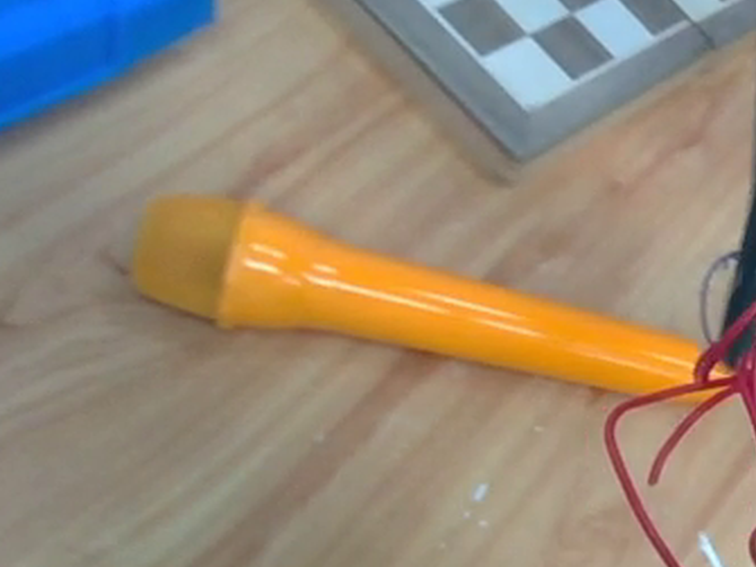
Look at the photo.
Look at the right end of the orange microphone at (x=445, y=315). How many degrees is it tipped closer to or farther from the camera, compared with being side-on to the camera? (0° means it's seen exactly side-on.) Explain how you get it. Ends: right (x=695, y=372); left (x=135, y=245)
Axis, left to right (right, down, forward): (0.97, 0.23, 0.08)
Result: Farther from the camera by 9 deg.
